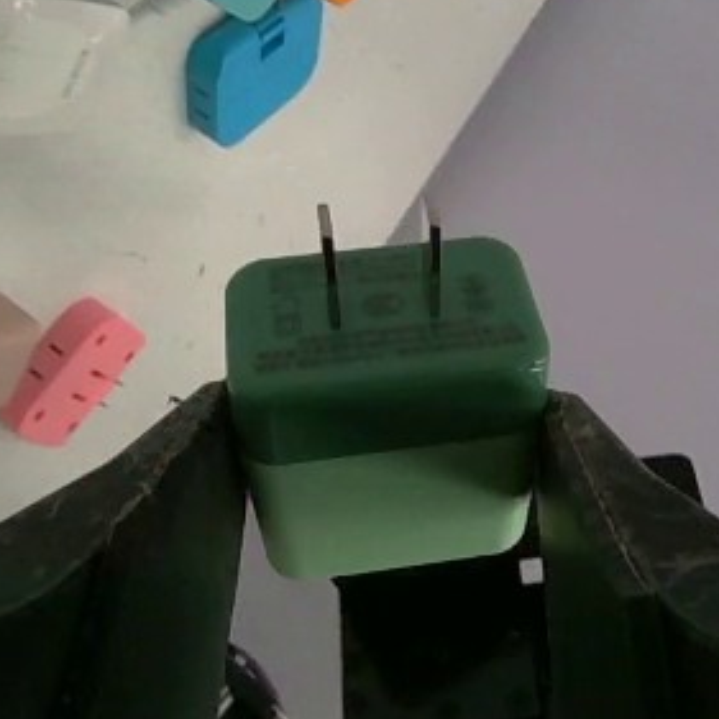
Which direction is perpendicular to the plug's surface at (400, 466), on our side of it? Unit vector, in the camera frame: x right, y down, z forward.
(0.13, 0.71, -0.69)
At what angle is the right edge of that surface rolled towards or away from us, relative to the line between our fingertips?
away by 11 deg
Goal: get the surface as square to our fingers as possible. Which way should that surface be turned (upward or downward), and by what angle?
turn it down by 8 deg
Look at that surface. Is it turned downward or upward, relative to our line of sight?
down
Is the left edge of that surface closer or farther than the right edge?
closer
